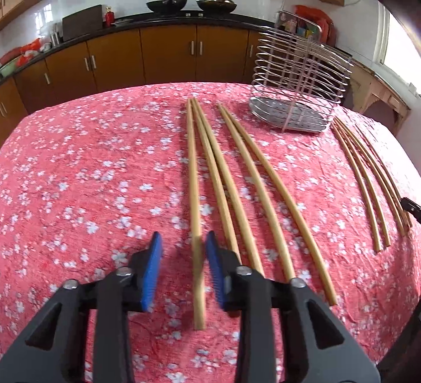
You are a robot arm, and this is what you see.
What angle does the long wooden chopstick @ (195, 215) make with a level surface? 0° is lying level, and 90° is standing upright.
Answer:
0 deg
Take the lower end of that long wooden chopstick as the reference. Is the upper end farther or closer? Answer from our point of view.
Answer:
farther
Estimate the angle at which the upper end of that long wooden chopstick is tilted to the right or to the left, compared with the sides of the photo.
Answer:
3 deg to the left
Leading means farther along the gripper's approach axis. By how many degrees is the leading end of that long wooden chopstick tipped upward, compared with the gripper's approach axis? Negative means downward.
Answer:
40
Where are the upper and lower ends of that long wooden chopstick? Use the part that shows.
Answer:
(188, 99) and (199, 329)
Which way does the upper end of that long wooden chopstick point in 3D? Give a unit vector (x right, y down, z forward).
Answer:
(-0.09, -0.82, 0.57)
